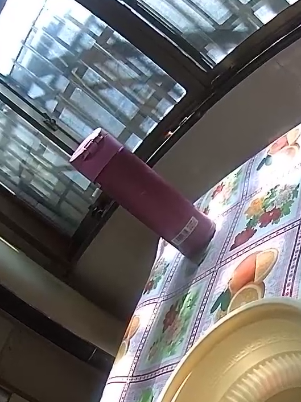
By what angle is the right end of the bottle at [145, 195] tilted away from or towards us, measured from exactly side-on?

5° away from us.

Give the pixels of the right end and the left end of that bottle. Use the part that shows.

[208, 249] and [82, 141]

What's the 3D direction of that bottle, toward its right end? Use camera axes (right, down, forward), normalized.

[0.76, 0.65, 0.10]

